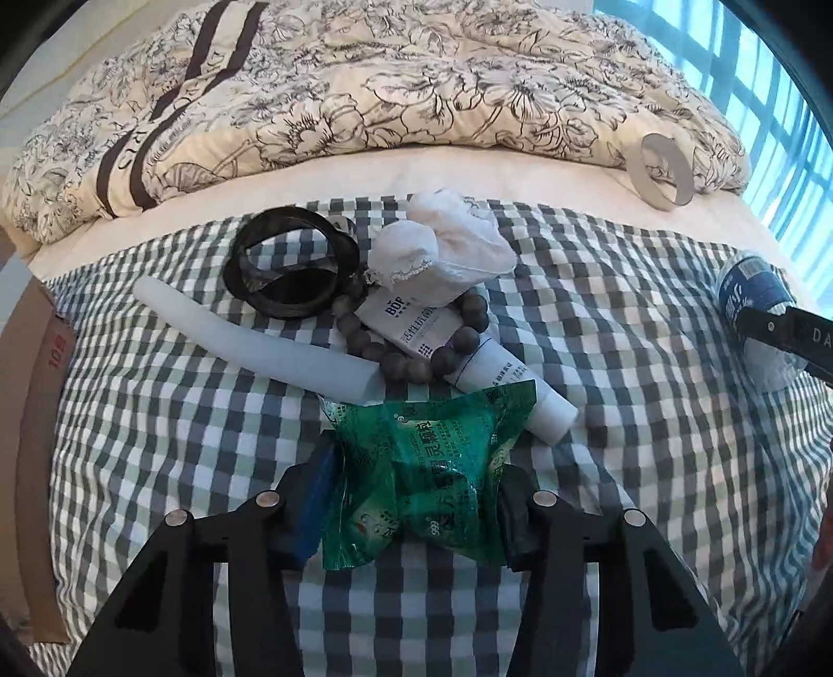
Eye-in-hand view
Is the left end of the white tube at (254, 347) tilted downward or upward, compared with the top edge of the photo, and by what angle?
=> 24 degrees up.
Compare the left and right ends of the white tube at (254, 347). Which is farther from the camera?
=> Left.
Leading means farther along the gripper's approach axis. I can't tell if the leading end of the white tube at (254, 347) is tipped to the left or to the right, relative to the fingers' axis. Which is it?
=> Left.
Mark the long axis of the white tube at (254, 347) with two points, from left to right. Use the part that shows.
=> (132, 290) and (383, 399)
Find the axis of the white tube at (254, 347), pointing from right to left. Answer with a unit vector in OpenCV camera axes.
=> (-0.93, -0.30, 0.21)
